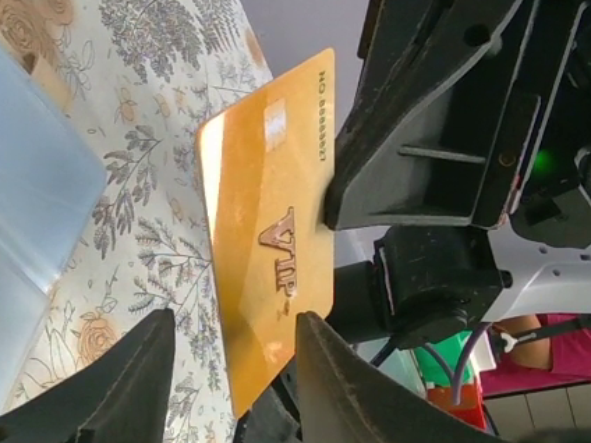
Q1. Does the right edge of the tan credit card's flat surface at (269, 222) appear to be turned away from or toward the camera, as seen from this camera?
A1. Away.

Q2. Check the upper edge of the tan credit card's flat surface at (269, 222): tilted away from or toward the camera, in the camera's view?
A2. Toward.

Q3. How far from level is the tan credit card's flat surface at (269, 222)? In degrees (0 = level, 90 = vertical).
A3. 33 deg.

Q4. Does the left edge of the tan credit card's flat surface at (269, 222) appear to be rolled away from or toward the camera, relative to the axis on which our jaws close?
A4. Toward.

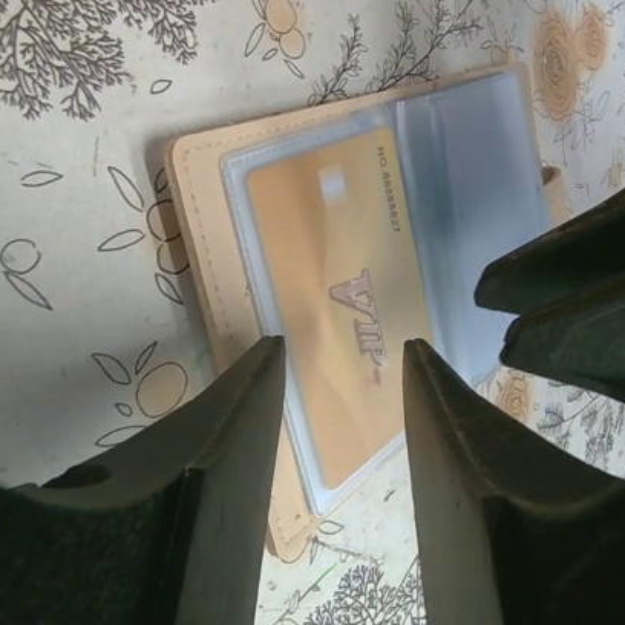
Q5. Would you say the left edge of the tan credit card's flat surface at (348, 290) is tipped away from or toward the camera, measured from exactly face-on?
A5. Toward.

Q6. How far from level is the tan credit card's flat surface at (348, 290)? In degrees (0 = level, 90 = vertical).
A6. 1 deg.

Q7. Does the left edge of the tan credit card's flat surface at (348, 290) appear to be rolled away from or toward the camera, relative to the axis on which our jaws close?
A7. Toward.

